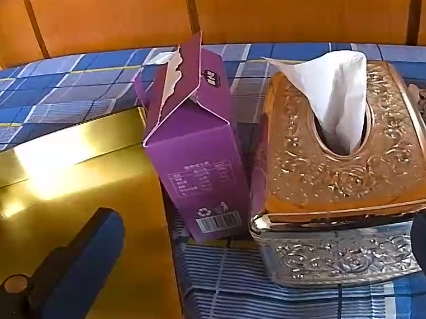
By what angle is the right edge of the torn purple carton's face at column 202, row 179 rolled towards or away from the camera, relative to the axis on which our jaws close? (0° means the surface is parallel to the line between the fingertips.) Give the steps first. Normal (right, down, forward): [0.08, 0.65, -0.76]
Line between the fingertips: [0.99, 0.02, -0.14]
Result: Away by 11°
